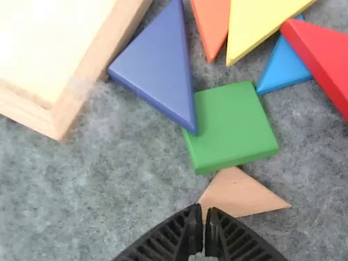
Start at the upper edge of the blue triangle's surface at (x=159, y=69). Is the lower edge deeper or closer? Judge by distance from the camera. closer
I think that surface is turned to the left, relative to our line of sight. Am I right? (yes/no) yes
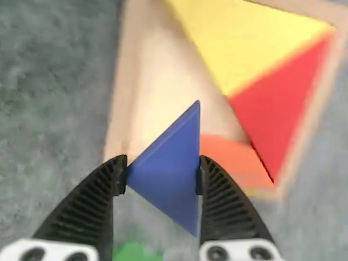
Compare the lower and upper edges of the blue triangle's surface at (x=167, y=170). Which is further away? lower
